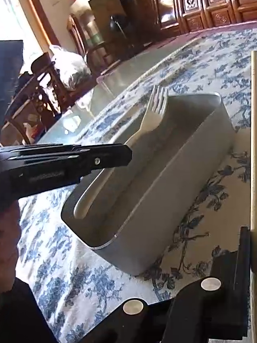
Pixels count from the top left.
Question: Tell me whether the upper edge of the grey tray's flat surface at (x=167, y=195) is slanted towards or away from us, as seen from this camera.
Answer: towards us

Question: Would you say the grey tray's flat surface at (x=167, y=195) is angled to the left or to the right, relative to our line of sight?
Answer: to the right

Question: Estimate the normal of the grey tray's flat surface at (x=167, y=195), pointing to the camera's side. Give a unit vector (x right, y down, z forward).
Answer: [0.55, 0.15, -0.82]

